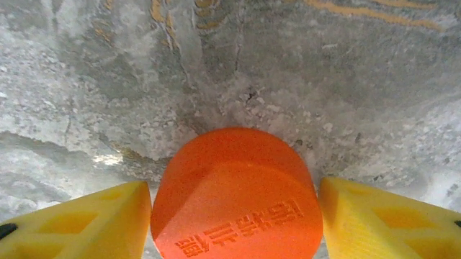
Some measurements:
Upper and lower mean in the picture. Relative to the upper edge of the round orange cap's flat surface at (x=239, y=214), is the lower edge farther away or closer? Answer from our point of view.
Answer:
farther away
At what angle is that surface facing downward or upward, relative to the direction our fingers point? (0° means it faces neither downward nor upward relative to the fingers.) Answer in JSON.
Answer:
{"direction": "up", "degrees": 2}
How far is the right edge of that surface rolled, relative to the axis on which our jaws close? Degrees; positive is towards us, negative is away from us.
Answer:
-1
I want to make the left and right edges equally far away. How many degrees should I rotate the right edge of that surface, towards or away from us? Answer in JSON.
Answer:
{"turn": "towards", "degrees": 4}
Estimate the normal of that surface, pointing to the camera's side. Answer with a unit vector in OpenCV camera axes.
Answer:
x=0.02, y=0.53, z=-0.85
